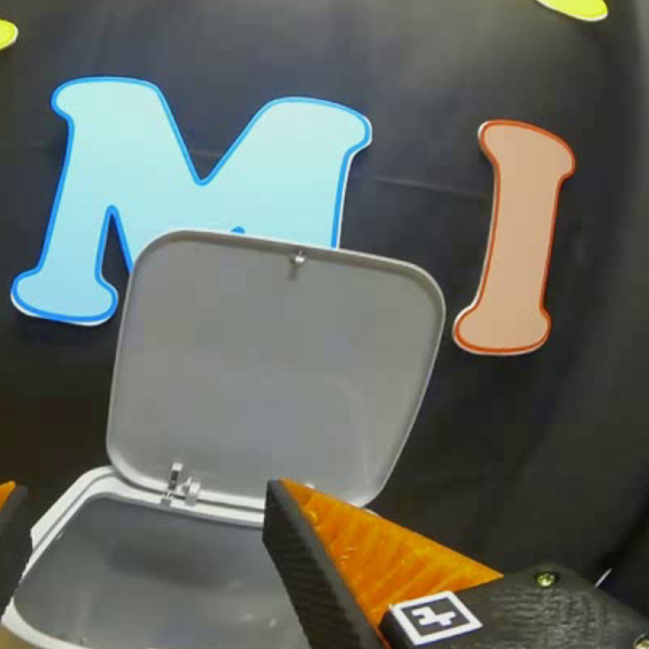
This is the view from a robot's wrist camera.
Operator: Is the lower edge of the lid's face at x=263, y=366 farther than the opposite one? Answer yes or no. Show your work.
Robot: Normal (right, down, forward): (0.12, 0.26, -0.96)
Result: Yes
